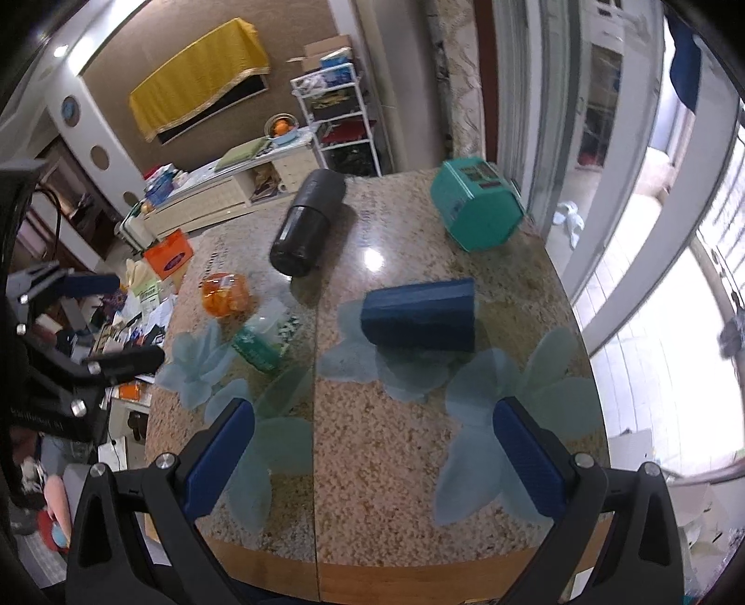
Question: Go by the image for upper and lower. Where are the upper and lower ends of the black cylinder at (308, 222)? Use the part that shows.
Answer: (330, 170) and (288, 276)

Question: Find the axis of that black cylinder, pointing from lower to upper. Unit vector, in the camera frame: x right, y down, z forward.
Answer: (0.20, -0.92, 0.34)

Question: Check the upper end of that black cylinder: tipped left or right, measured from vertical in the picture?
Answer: Right.

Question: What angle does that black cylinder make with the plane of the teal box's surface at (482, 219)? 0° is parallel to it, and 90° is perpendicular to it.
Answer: 63°.

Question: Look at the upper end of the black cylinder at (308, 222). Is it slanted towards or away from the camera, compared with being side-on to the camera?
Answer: Away.

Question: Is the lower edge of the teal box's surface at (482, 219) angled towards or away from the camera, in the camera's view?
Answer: Away.

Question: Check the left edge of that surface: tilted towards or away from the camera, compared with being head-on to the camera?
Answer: Towards.

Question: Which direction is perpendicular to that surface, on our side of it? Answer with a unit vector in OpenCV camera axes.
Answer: (0.19, 0.80, -0.56)

